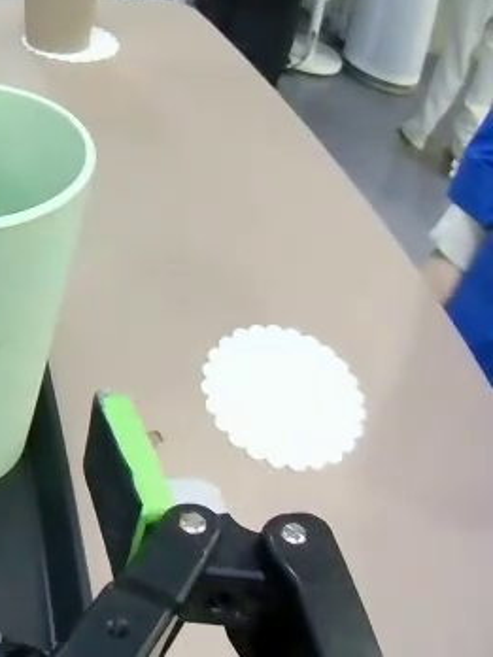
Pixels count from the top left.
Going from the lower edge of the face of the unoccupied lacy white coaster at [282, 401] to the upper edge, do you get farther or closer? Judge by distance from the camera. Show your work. Normal (right, down, forward): (0.29, -0.68, -0.67)
Result: farther
